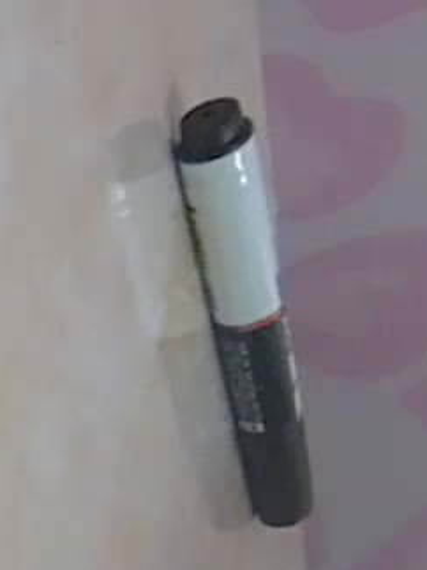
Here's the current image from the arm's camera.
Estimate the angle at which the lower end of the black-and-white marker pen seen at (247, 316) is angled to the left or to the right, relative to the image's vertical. Right by 10 degrees
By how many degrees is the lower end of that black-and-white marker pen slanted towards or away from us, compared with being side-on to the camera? Away by 39 degrees
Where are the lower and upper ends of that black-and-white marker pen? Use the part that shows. (284, 527) and (209, 100)
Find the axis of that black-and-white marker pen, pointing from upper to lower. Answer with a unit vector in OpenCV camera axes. x=0.19, y=0.78, z=0.60
